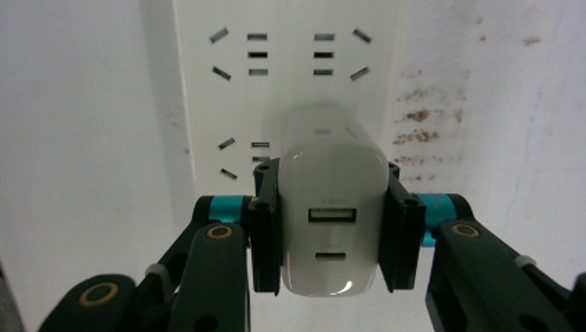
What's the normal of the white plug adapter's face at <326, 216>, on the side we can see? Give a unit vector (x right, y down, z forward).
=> [0.04, 0.34, -0.94]
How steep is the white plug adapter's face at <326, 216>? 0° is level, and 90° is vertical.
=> 2°
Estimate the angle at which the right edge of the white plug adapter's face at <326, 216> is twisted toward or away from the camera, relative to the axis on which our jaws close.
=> away from the camera by 2°
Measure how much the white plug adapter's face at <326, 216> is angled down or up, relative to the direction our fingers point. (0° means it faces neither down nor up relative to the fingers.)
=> down by 2°
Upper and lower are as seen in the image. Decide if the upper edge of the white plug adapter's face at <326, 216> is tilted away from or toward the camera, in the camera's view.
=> toward the camera
